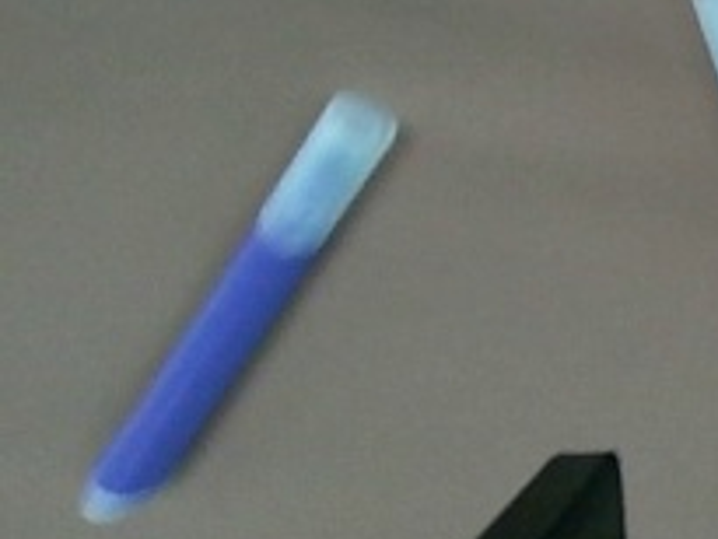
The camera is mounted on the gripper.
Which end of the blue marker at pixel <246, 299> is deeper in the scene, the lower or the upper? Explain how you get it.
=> Ends: lower <101, 523>; upper <371, 104>
Axis, upper to lower (right, down, forward): x=-0.39, y=0.69, z=0.62
Result: The lower end
